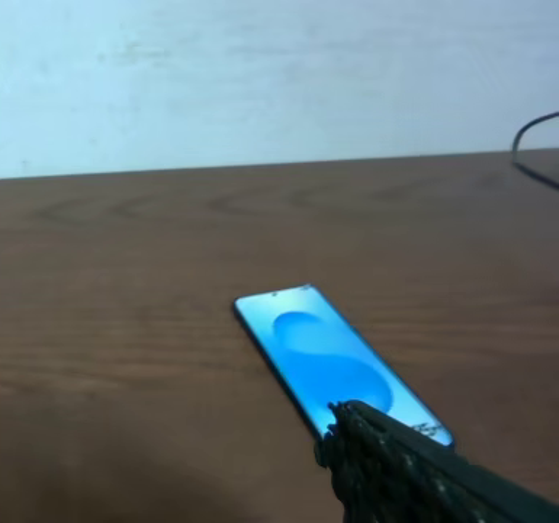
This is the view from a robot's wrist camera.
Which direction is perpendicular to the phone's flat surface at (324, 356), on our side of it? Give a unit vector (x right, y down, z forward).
x=0.14, y=-0.81, z=-0.57
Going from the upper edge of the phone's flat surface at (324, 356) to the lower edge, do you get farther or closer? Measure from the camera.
closer
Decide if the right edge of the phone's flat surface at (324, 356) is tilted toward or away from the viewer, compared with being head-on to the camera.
away
